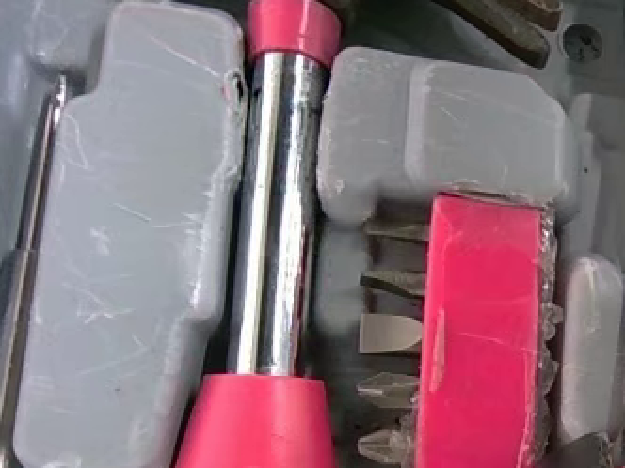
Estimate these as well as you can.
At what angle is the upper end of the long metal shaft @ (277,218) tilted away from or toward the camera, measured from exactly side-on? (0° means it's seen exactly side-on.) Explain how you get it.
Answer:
Ends: upper (291,52); lower (265,374)
Axis, lower to upper (right, down, forward): [0.10, -0.96, 0.28]
Result: 17 deg away from the camera
